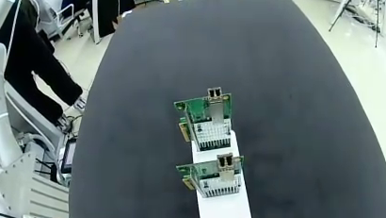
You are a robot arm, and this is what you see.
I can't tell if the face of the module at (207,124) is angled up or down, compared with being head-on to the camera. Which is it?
down
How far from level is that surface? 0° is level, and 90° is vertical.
88 degrees
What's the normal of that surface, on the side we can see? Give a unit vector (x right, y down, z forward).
x=0.05, y=0.78, z=-0.63
